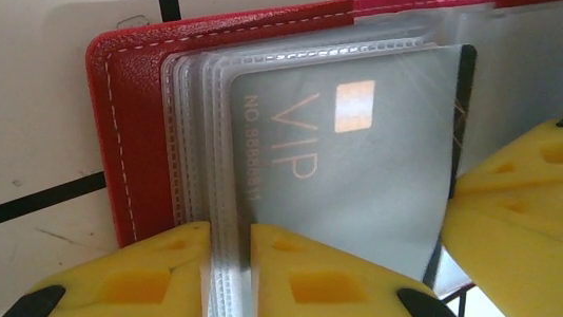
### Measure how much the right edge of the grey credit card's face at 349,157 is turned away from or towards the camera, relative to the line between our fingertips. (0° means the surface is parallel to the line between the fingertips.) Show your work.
Normal (right, down, forward): (0.44, 0.43, -0.79)
Line between the fingertips: (0.99, -0.01, 0.13)
Result: Away from the camera by 19 deg.

